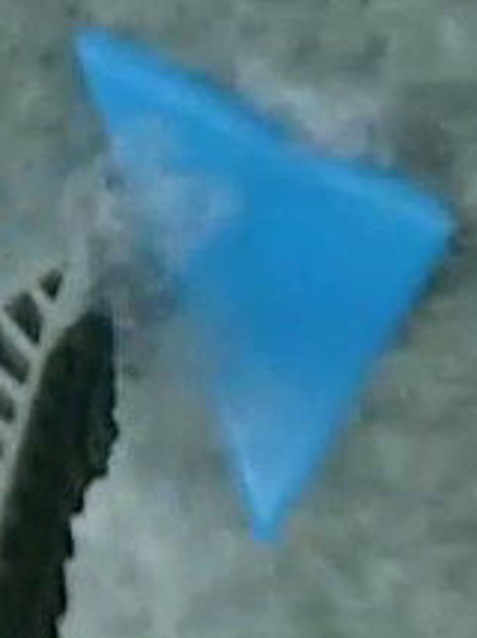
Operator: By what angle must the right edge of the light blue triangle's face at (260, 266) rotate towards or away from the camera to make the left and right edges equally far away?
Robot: Turn it 4° away from the camera.
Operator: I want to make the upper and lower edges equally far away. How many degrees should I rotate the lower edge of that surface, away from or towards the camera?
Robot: Turn it 20° towards the camera.
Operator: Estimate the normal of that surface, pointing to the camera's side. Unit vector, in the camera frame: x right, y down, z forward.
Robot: (-0.09, 0.38, -0.92)
